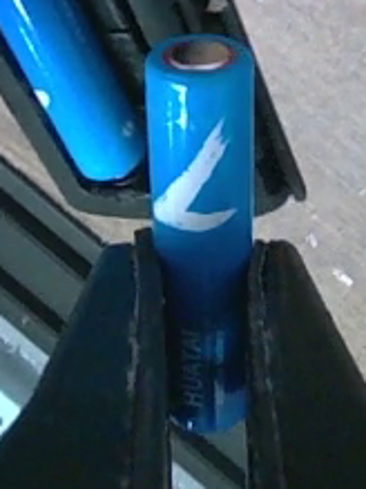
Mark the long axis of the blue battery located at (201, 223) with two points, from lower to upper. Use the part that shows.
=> (213, 432) and (190, 36)
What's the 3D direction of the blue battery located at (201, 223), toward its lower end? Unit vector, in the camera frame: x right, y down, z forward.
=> [0.06, 0.79, 0.61]
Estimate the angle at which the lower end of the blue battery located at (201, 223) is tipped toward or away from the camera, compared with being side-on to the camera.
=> 38 degrees away.
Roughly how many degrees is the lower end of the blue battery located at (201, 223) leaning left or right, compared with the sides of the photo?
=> 3 degrees right.
